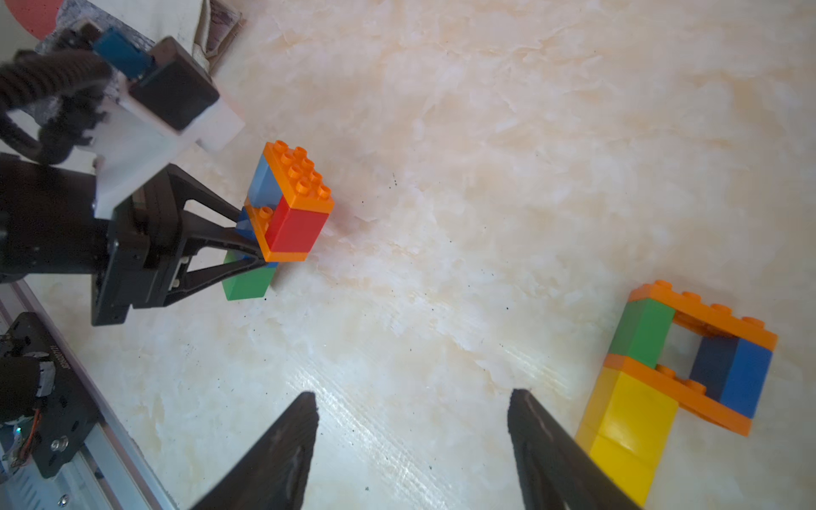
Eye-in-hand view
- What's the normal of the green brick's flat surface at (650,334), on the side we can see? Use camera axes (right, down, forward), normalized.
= (-0.28, -0.26, -0.92)
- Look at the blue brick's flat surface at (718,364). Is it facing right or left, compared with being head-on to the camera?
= left
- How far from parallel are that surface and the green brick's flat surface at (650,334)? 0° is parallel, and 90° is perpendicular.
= 86 degrees
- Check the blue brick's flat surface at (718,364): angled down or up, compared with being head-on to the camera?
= up
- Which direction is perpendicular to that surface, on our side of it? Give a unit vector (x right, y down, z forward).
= (-0.84, -0.44, 0.31)
